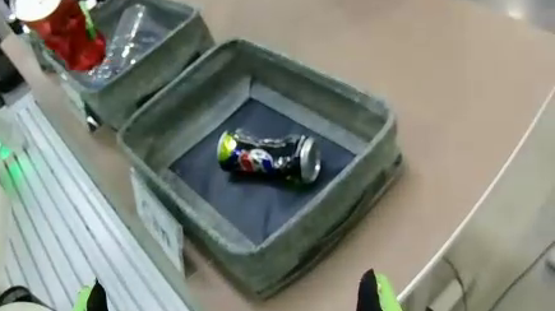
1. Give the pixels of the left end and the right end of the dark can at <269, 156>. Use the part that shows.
<218, 151> and <321, 162>
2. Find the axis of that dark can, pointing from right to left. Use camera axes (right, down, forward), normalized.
x=-0.93, y=-0.10, z=0.37
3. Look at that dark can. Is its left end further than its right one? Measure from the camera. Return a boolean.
True
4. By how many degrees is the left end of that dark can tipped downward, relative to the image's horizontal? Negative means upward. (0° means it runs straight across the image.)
-6
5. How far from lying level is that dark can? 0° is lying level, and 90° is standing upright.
1 degree
